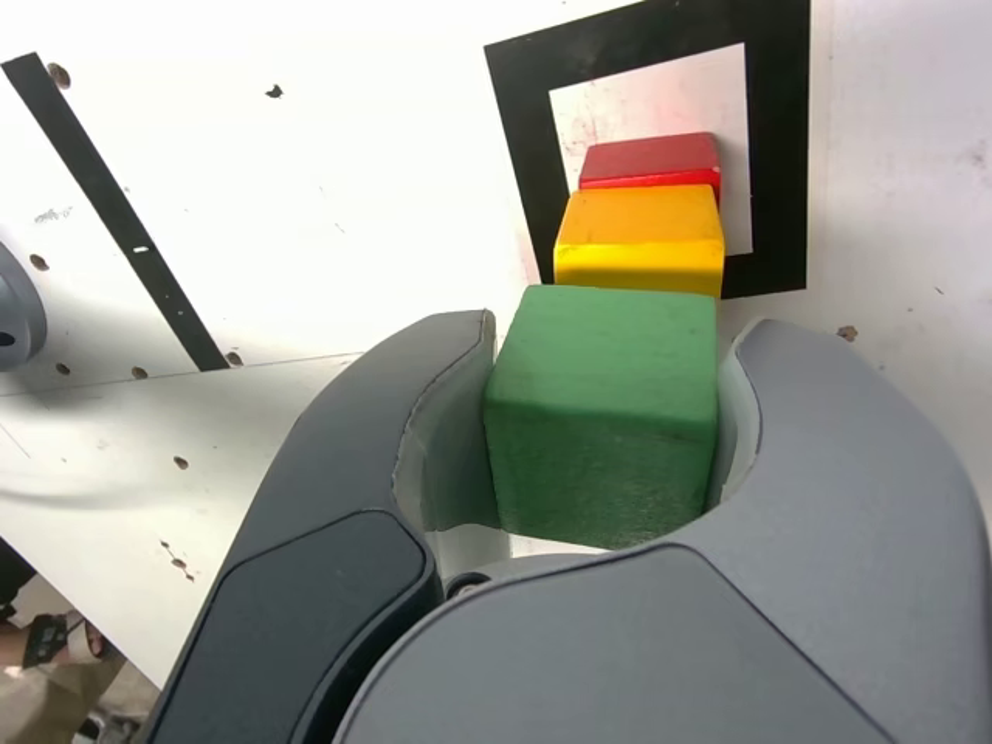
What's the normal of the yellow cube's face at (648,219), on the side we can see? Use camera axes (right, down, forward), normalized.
[-0.13, -0.80, -0.58]
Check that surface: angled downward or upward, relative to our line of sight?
Up.
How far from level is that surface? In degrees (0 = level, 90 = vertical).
89 degrees.
